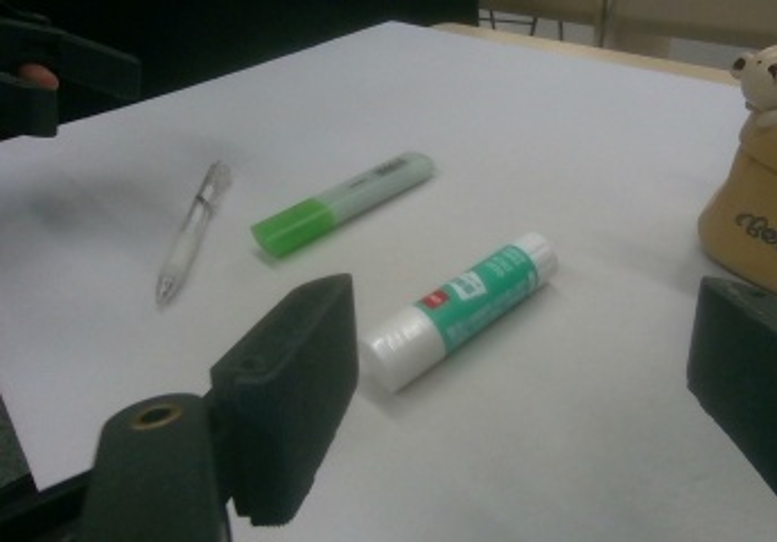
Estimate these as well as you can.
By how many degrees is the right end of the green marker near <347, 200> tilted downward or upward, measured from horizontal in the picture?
Up by 27 deg.
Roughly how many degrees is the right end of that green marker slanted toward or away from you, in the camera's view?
Away by 23 deg.
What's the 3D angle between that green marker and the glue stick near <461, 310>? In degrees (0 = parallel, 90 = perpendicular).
3 deg.
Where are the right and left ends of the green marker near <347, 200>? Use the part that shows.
<429, 158> and <259, 244>
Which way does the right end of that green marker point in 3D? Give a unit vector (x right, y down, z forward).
[0.78, -0.49, 0.38]
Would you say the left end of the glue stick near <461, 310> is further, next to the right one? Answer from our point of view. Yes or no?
No.
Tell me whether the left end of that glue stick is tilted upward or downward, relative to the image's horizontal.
Down.
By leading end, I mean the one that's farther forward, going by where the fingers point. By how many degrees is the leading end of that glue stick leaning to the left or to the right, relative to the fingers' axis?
Right by 51 deg.
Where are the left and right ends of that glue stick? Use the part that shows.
<368, 374> and <551, 247>
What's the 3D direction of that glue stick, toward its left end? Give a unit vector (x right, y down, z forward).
[-0.81, 0.48, -0.34]
